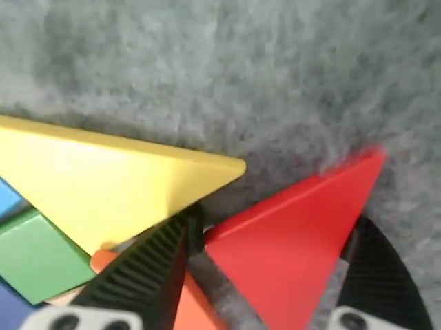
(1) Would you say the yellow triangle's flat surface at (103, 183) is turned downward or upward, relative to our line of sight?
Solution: Down
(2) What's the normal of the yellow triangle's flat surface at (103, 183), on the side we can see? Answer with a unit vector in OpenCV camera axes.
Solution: [-0.02, 0.50, -0.87]
